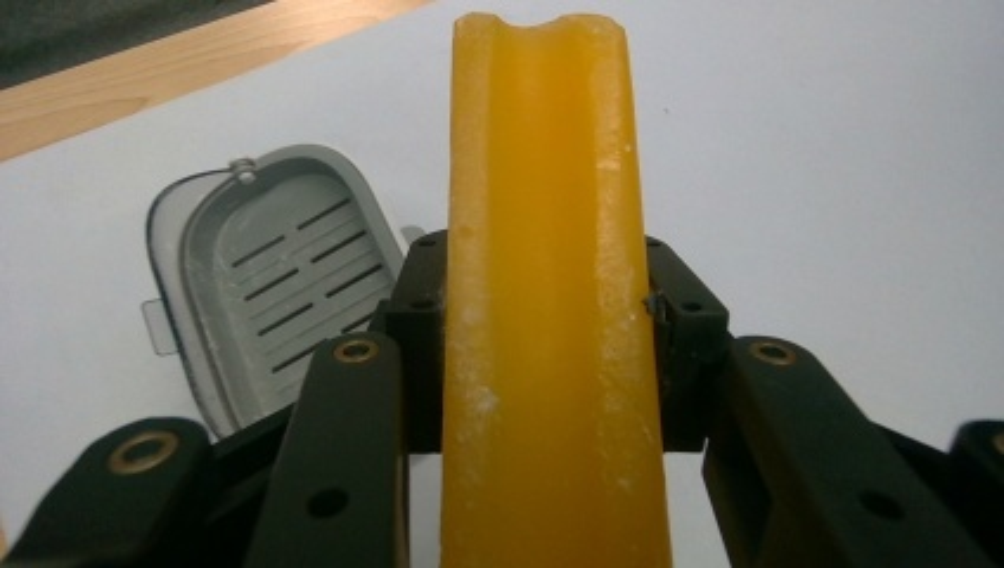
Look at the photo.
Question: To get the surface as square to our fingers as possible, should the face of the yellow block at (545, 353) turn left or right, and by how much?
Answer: turn it 1 deg left

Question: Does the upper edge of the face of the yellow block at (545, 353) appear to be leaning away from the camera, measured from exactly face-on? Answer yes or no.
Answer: yes

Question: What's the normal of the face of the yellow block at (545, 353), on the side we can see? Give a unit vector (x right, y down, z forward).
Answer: [0.01, -0.31, -0.95]

